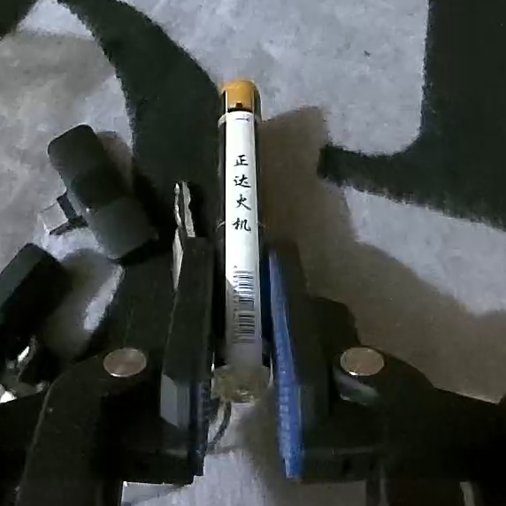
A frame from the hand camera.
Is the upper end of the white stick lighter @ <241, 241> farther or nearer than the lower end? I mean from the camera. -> Farther.
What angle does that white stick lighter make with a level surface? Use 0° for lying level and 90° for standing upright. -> 2°.
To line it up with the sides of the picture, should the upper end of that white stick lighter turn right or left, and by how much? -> Turn it 1° right.
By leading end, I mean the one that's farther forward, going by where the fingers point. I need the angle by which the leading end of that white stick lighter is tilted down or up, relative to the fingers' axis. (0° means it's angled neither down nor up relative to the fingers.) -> 42° up.
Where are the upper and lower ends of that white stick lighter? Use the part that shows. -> <239, 80> and <243, 401>
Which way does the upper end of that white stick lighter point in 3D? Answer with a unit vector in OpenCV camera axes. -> x=-0.02, y=-0.94, z=0.34
